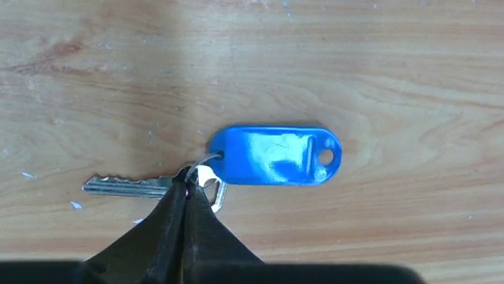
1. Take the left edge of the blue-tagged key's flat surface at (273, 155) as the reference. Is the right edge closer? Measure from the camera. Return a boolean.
false
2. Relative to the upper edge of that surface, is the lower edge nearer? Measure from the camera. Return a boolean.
false
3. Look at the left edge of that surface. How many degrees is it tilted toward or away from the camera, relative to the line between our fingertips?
toward by 6 degrees
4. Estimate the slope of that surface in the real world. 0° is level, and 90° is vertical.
9 degrees
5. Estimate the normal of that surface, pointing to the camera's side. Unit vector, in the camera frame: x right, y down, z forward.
(0.22, 0.37, -0.90)
